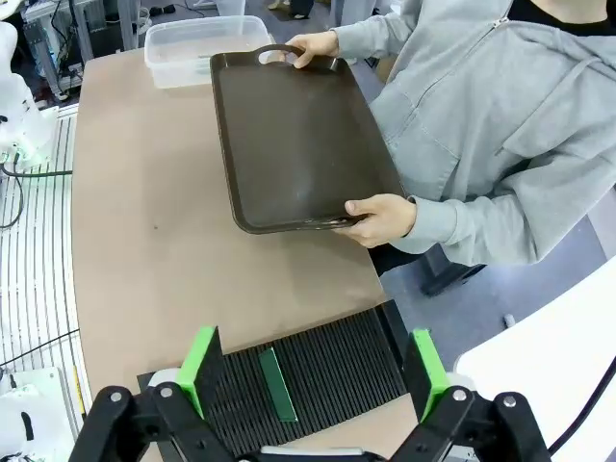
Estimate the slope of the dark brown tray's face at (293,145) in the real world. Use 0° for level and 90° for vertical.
4 degrees

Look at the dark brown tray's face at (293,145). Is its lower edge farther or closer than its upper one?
Closer

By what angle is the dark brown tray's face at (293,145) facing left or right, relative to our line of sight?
Right by 16 degrees

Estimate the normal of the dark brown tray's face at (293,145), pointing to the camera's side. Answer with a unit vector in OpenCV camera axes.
x=0.26, y=-0.39, z=-0.88

